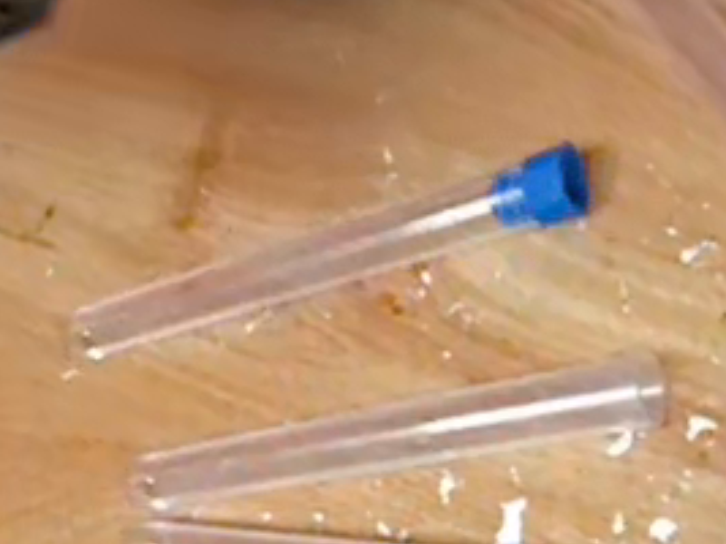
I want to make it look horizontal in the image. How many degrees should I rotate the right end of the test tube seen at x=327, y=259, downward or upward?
turn it down by 17°
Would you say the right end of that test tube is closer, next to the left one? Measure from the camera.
yes
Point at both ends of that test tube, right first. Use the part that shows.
x=588, y=178 and x=72, y=338
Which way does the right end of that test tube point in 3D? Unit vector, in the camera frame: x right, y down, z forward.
(0.82, -0.22, -0.52)
